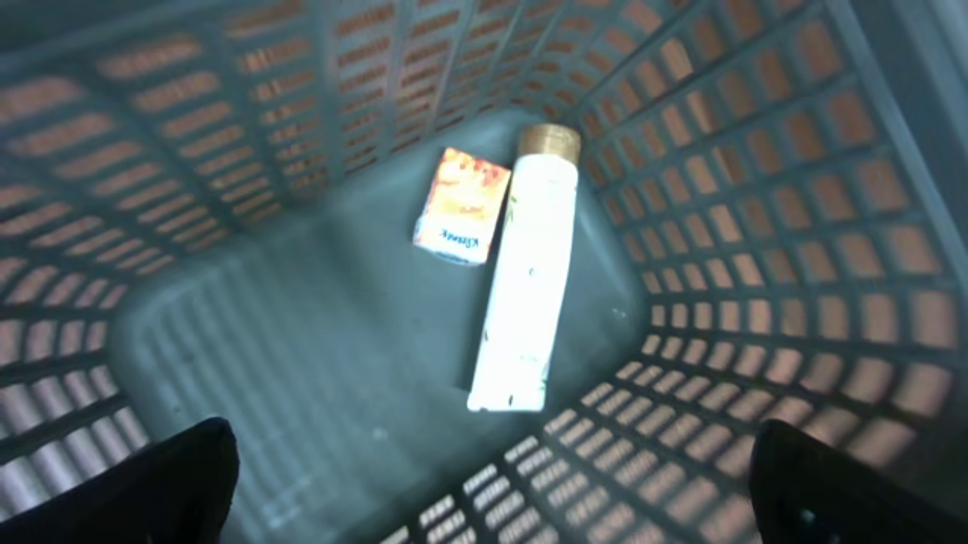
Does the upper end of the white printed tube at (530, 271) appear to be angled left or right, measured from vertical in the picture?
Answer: Right
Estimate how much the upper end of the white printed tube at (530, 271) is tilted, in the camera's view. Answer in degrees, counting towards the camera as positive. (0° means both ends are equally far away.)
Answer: -5
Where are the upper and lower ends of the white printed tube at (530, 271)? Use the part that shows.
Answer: (552, 124) and (508, 417)
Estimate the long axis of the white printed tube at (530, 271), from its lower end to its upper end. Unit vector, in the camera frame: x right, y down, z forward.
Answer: [0.16, -0.99, 0.06]
